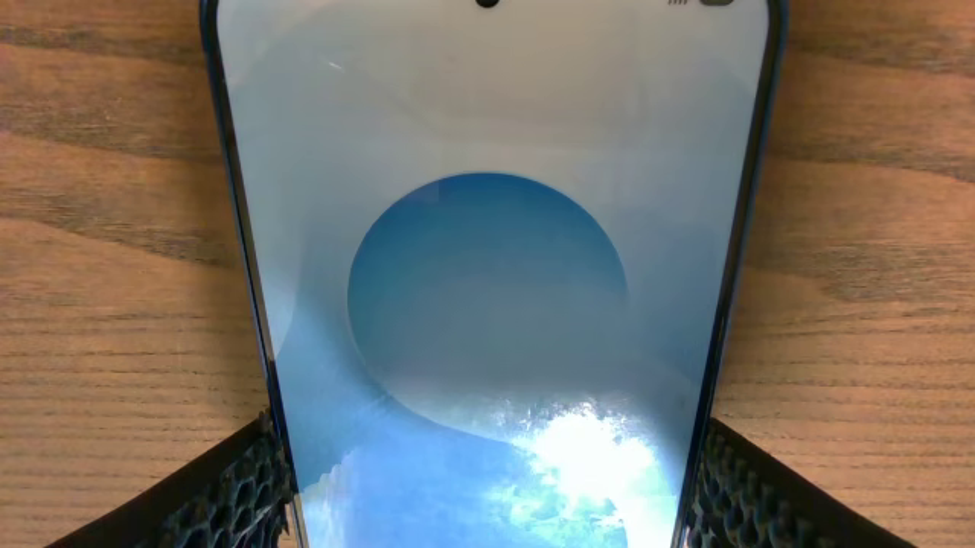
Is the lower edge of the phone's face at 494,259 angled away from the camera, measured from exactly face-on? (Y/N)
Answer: Y
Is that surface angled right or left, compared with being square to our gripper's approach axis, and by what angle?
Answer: 1 degree left.
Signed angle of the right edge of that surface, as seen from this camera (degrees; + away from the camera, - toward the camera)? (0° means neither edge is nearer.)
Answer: -1
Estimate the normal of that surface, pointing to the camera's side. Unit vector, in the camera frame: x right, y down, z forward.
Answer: x=-0.03, y=0.35, z=-0.94
